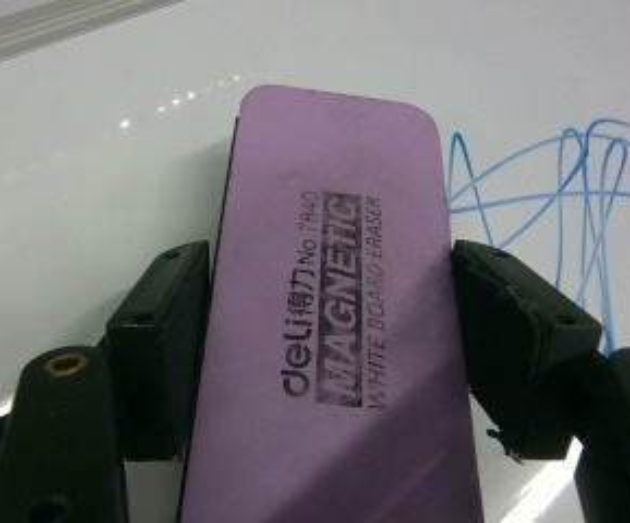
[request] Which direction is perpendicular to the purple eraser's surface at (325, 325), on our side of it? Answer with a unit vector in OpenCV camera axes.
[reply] [0.15, -0.45, -0.88]
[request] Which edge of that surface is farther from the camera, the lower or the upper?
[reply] upper
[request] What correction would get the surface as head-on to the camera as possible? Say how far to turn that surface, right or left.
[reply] turn it left by 10°
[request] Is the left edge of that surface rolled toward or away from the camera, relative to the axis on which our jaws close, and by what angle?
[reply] toward by 5°
